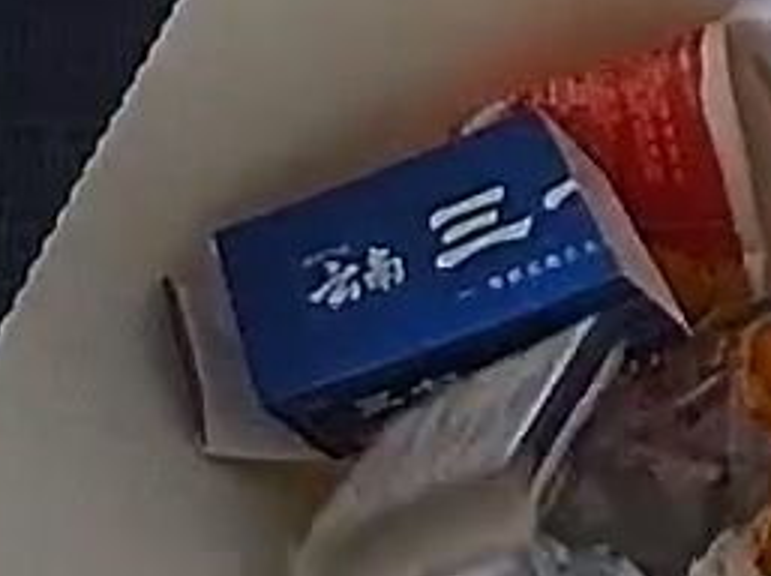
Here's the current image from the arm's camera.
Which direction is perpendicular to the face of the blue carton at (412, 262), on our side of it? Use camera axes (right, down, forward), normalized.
(-0.42, -0.31, -0.85)
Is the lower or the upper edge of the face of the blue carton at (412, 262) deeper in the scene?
the upper edge
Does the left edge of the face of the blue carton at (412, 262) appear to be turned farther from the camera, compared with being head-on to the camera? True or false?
true
